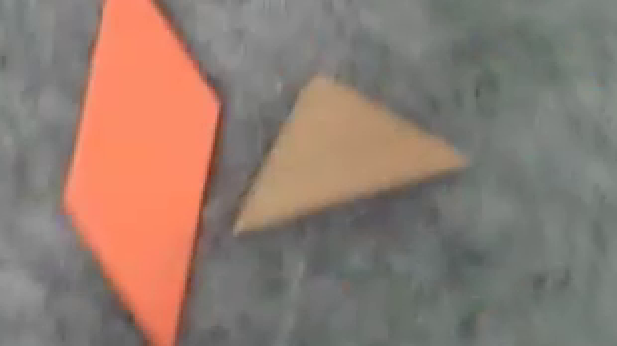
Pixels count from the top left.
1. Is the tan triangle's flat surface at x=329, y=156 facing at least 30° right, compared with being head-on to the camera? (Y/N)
N
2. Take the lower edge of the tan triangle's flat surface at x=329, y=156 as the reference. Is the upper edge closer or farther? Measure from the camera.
farther
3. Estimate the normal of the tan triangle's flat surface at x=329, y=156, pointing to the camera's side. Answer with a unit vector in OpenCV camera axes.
x=0.27, y=-0.23, z=-0.94
